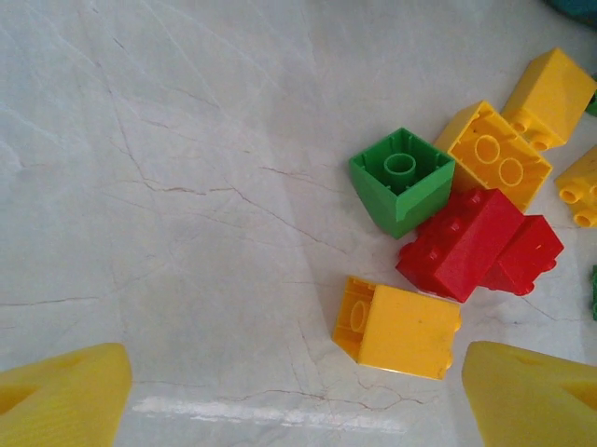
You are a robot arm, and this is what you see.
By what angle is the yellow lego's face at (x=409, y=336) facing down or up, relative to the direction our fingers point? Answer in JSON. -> {"direction": "up", "degrees": 27}
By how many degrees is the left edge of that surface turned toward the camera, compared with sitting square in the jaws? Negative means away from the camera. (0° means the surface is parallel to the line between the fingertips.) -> 12
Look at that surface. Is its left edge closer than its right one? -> yes
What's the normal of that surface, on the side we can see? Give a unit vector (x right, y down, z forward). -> x=0.23, y=-0.03, z=-0.97
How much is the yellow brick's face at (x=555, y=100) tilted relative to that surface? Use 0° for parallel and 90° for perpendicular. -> 2 deg
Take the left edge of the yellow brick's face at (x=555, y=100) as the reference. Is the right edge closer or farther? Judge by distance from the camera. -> farther
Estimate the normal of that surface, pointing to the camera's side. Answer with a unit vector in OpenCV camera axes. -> x=0.21, y=-0.02, z=-0.98
